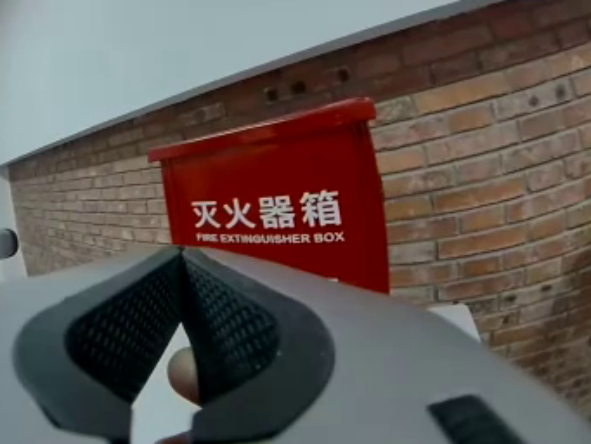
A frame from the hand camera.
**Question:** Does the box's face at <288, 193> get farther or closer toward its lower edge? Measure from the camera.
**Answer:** farther

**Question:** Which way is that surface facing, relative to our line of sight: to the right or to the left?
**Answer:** left

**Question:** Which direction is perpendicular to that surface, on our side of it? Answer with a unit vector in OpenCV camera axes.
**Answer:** [-0.24, 0.35, -0.90]

